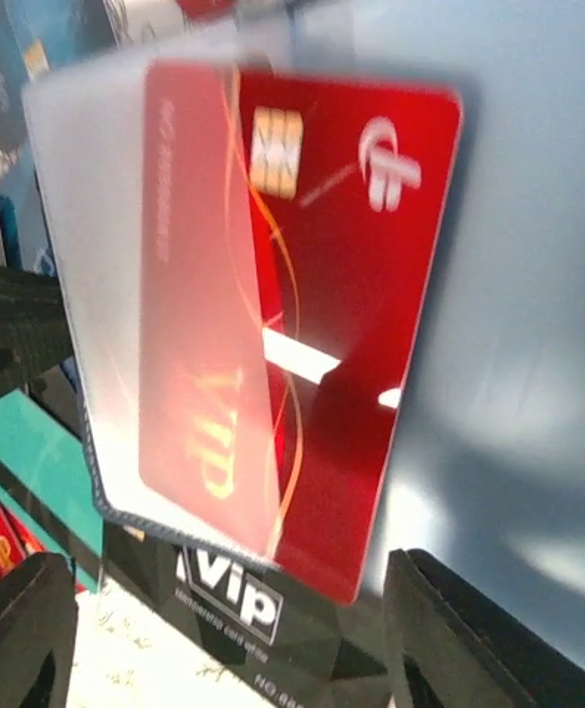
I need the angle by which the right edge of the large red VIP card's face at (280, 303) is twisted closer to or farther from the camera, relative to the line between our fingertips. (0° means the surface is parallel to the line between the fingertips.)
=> closer by 35 degrees
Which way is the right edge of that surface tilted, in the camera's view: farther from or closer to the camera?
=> closer
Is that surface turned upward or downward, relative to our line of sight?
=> down
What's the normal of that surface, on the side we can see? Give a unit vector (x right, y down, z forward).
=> x=-0.51, y=0.30, z=-0.81
